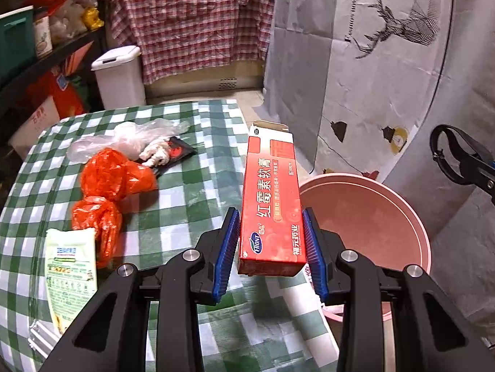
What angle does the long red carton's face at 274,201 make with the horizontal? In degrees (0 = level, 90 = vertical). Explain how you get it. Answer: Normal (right, down, forward): [0.11, -0.63, -0.77]
Up: [0.03, -0.67, -0.74]
Result: 6 degrees.
